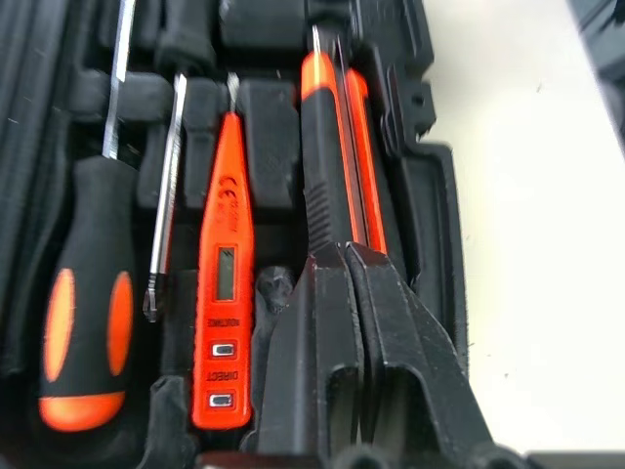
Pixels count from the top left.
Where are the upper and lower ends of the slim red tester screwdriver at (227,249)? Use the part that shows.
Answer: (234,74) and (220,429)
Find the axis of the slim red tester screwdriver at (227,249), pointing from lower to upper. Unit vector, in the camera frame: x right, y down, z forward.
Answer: (-0.03, -0.94, 0.34)
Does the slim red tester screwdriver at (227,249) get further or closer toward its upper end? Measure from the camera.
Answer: further
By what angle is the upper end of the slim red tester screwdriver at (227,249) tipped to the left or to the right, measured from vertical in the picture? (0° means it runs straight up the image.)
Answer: 2 degrees right
